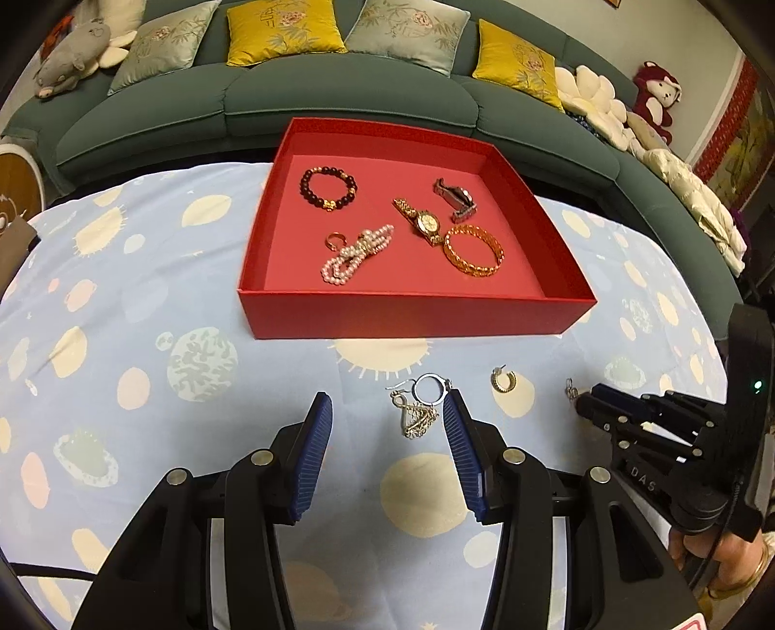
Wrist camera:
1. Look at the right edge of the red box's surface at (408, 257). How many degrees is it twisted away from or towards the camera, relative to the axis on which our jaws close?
10° away.
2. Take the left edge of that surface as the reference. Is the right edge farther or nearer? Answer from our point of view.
Farther.
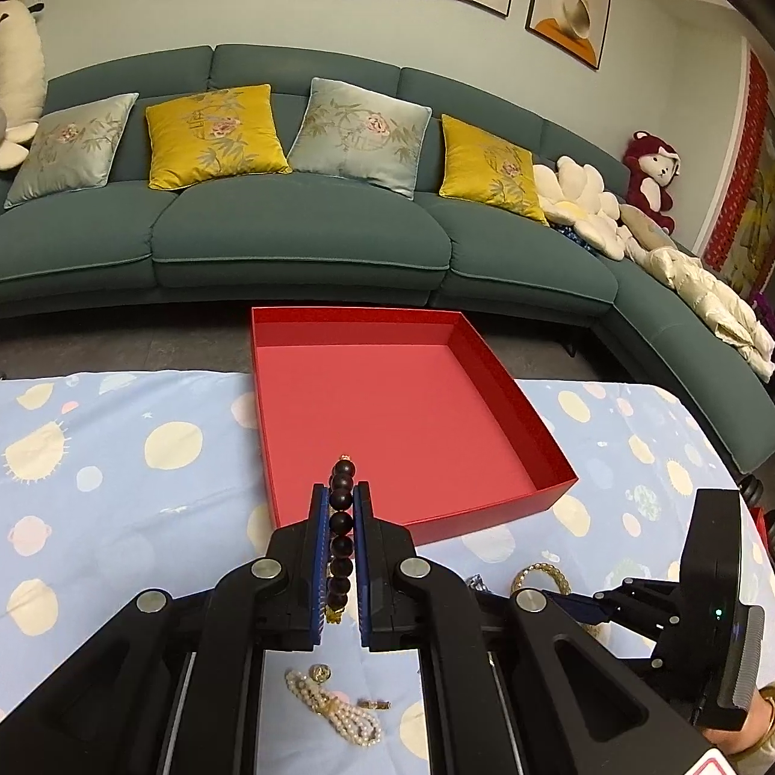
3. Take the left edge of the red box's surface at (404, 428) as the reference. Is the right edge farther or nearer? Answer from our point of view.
Farther.
